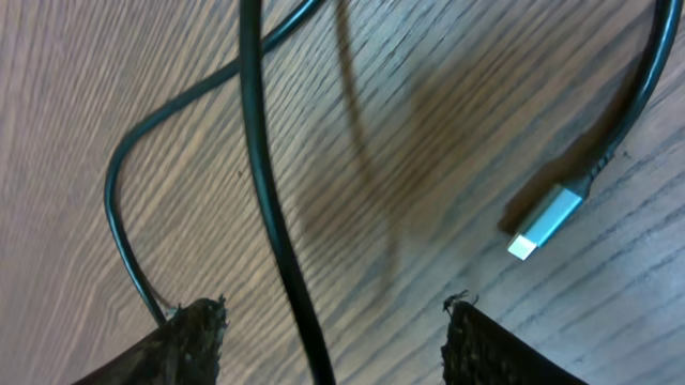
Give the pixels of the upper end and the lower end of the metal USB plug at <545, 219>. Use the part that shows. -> <579, 180> and <513, 255>
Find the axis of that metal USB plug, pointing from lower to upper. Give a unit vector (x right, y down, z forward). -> x=0.49, y=-0.80, z=-0.35
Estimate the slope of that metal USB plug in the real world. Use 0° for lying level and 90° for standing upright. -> 5°.
